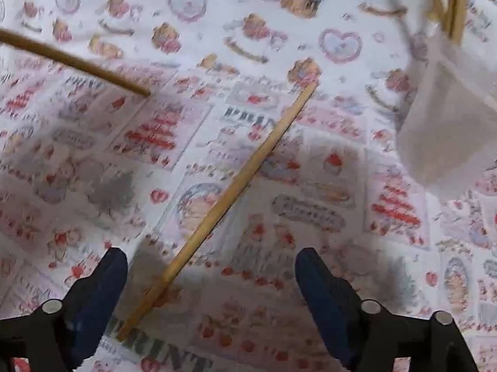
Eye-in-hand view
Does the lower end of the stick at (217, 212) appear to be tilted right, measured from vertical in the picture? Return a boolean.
False
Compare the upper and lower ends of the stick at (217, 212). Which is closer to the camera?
Lower
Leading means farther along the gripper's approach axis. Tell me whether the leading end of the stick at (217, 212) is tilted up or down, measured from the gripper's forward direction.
Up
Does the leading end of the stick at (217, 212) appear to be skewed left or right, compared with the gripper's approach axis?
Right
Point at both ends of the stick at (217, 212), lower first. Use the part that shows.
(117, 339) and (314, 80)
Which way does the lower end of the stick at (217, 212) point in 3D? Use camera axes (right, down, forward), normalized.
(-0.48, 0.67, -0.56)
